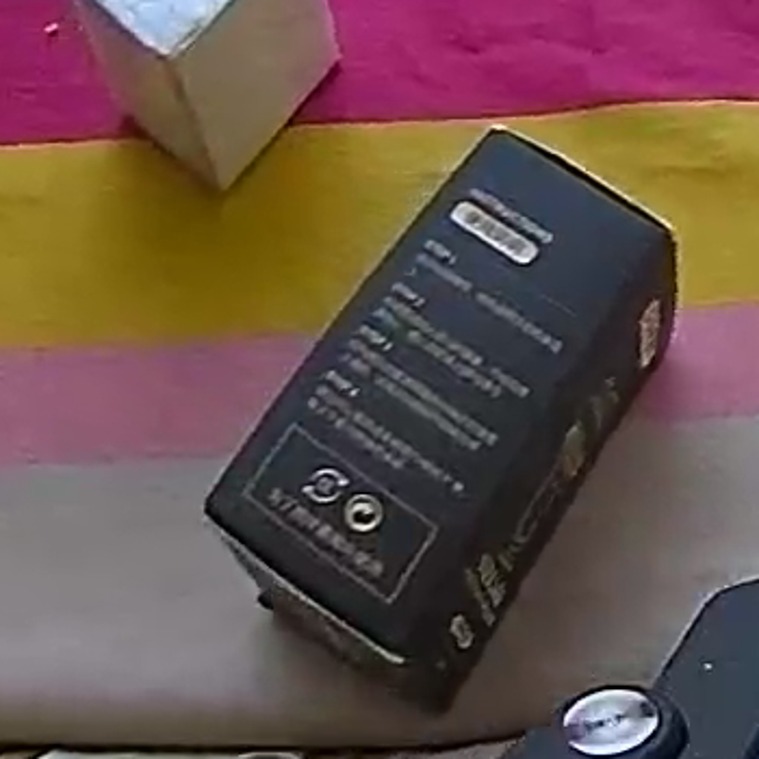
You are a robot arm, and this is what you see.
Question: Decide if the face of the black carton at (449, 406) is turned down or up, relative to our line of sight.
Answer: up

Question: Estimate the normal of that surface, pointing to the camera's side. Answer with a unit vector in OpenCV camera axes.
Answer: [-0.16, -0.43, -0.89]

